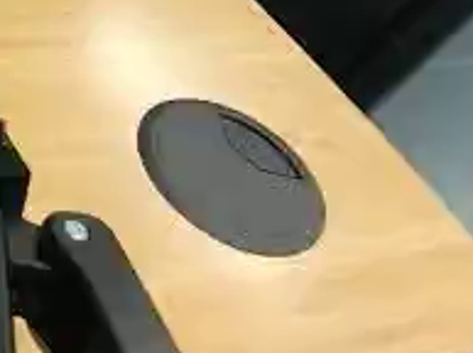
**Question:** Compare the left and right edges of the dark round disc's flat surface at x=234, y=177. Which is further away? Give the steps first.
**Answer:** Normal (right, down, forward): x=0.48, y=-0.53, z=-0.70
Result: Right.

